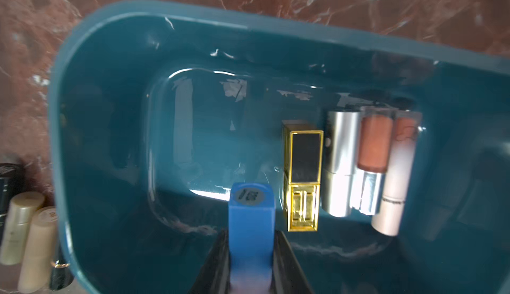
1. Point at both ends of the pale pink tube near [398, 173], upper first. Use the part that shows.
[409, 111] and [386, 235]
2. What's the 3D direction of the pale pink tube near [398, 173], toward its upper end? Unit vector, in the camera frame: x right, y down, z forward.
[0.01, -0.96, -0.28]
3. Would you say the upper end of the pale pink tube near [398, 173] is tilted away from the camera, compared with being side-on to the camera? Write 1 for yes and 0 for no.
0
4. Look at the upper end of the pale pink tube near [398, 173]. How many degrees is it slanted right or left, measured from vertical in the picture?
Right by 10°
